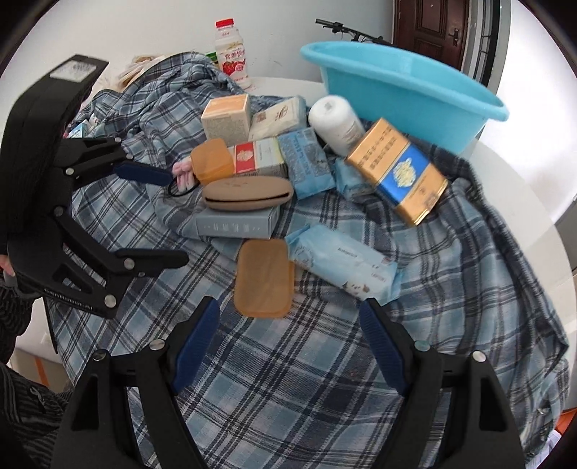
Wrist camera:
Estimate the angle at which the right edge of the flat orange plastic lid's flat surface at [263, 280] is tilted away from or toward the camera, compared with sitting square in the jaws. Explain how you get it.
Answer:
Normal (right, down, forward): (-0.06, -0.52, -0.85)
Line between the fingertips: (1.00, 0.00, 0.01)
Result: Toward the camera by 4°
